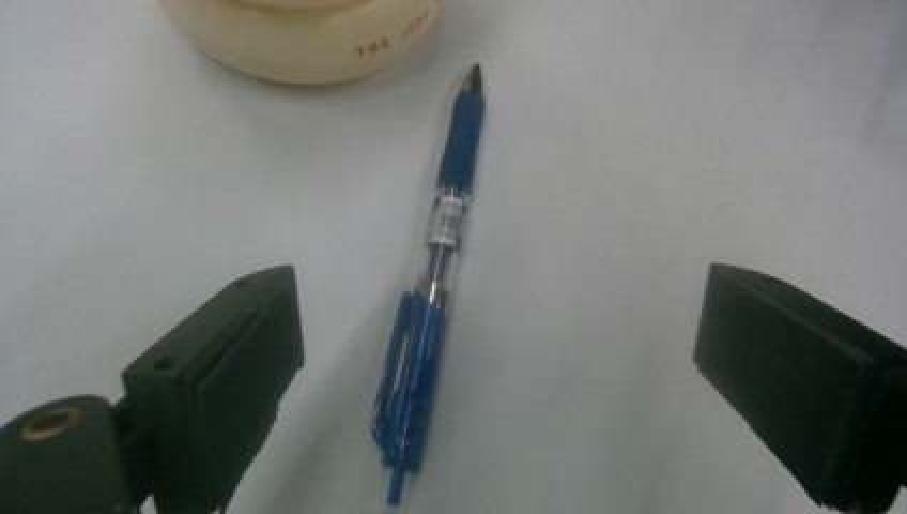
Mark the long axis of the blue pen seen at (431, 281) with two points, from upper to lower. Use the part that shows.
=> (481, 65) and (378, 508)
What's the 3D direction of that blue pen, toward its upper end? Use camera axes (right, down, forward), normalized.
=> x=0.20, y=-0.93, z=0.32
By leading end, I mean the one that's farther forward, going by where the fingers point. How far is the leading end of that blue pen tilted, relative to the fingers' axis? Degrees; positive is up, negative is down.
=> 53
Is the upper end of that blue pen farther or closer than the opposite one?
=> farther
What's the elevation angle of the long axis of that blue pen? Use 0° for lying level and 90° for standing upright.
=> 2 degrees
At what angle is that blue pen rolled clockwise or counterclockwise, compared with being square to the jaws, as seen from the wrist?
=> clockwise by 14 degrees
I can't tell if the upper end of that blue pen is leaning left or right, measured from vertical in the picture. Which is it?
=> right
